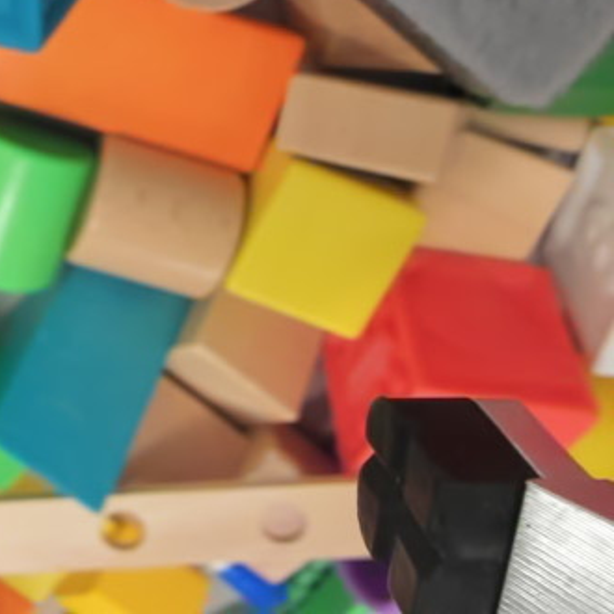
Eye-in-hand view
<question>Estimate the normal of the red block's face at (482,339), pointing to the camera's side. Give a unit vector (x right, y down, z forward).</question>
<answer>[0.31, -0.61, -0.73]</answer>
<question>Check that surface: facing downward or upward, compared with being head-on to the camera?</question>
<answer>Up</answer>
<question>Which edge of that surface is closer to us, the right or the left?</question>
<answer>Left</answer>
